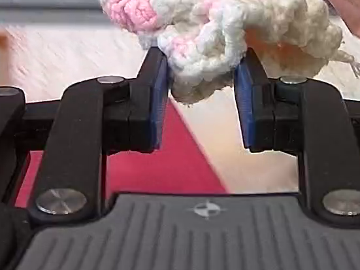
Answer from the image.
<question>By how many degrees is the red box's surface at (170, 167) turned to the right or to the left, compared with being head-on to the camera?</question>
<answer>4 degrees right</answer>
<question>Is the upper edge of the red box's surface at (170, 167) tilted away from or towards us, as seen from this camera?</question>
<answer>Away</answer>
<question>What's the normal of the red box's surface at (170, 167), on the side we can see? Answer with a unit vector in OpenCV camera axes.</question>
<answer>(0.06, -0.78, -0.63)</answer>
